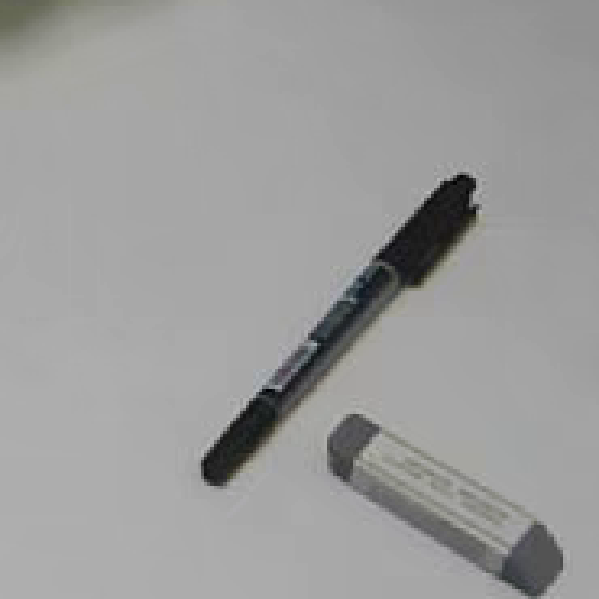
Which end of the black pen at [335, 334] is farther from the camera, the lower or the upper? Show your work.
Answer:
Ends: lower [203, 479]; upper [475, 182]
Axis, upper to lower (right, down, forward): x=-0.53, y=0.57, z=-0.62
Result: the upper end
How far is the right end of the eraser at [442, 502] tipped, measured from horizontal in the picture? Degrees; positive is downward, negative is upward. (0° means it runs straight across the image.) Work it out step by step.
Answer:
Ends: right [558, 572]; left [332, 435]
Result: 31
